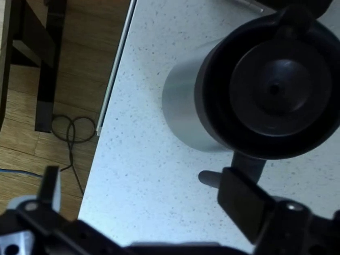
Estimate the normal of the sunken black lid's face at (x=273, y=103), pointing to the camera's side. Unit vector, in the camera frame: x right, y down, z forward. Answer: [0.16, 0.04, -0.99]
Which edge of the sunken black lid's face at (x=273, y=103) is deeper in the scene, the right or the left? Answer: right
